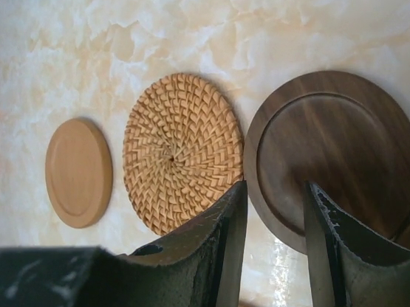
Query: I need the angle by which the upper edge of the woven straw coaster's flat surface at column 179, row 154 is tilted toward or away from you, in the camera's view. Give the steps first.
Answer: Normal (right, down, forward): [-0.69, 0.05, -0.73]
Result: toward by 4 degrees
